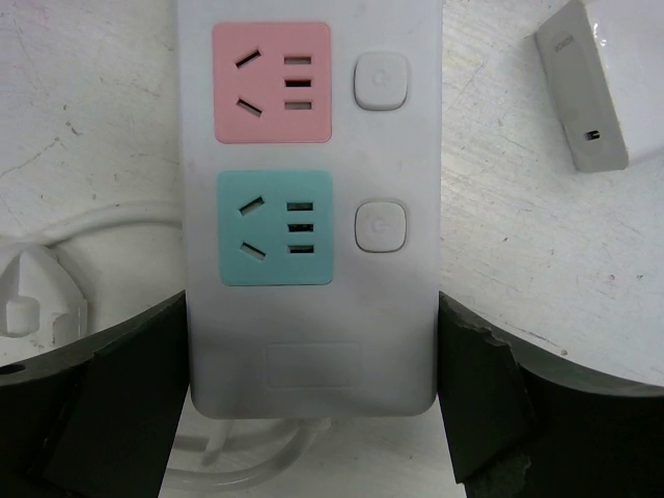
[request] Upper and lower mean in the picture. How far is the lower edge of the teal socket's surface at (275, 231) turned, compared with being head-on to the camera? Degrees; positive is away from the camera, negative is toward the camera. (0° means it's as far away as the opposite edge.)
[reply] 4
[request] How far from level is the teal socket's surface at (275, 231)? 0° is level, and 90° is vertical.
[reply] 2°.
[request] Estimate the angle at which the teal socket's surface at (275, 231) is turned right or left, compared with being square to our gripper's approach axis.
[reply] Right by 2°.
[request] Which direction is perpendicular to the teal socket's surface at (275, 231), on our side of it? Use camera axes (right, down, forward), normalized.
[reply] x=0.02, y=0.10, z=-0.99
